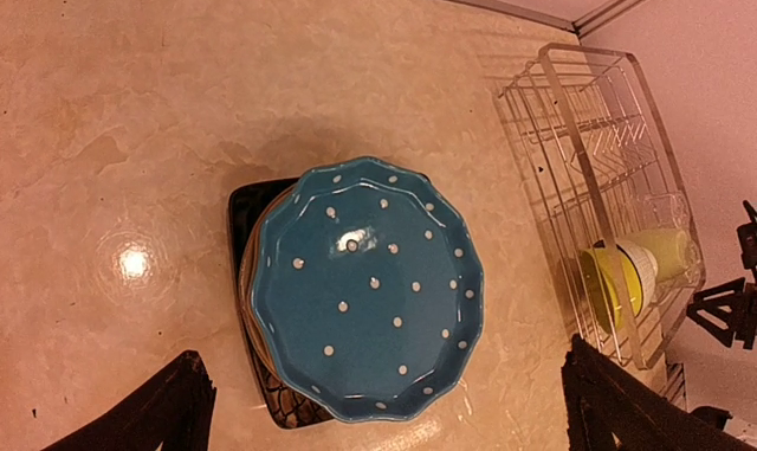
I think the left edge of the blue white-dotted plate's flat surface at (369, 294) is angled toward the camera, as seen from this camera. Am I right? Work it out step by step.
Normal (right, down, forward): [0.53, -0.21, -0.82]
Result: Yes.
